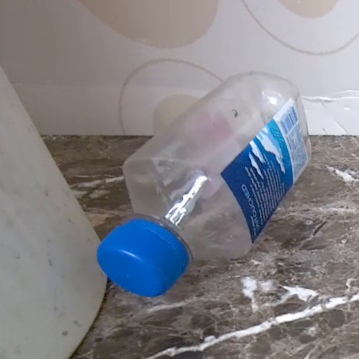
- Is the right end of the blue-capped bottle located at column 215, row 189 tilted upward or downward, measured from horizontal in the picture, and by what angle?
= 39 degrees up.
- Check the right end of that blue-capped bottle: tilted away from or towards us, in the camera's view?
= Away.
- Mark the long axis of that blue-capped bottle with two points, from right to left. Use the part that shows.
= column 310, row 111 and column 108, row 277
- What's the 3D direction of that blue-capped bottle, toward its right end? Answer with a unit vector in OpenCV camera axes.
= x=0.66, y=-0.56, z=0.49
